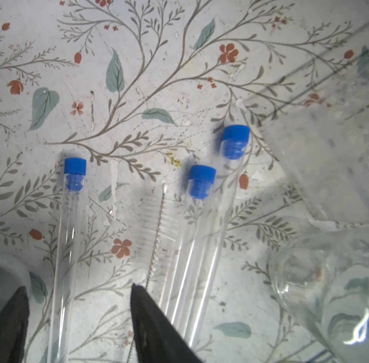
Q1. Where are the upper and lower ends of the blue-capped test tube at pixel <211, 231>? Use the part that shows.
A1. <240, 125> and <181, 341>

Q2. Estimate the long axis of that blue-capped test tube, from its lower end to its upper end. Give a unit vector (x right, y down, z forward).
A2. (0.25, -0.95, 0.20)

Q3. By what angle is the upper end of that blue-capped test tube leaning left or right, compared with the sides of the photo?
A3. 15° right.

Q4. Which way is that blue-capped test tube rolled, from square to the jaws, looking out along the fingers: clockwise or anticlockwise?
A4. Clockwise.

